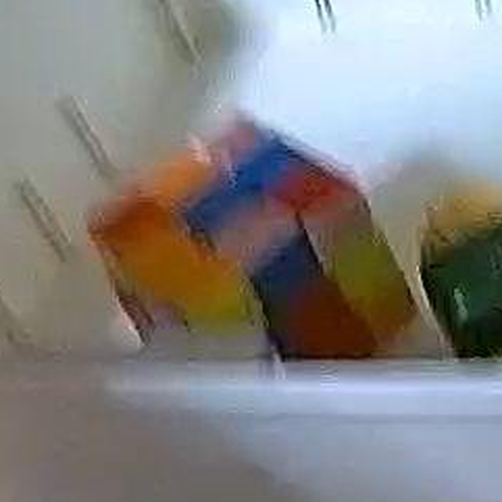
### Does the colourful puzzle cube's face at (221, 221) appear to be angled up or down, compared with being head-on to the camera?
Up

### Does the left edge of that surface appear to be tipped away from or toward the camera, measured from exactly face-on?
Away

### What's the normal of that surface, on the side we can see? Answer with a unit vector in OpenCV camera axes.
(-0.36, -0.69, -0.62)

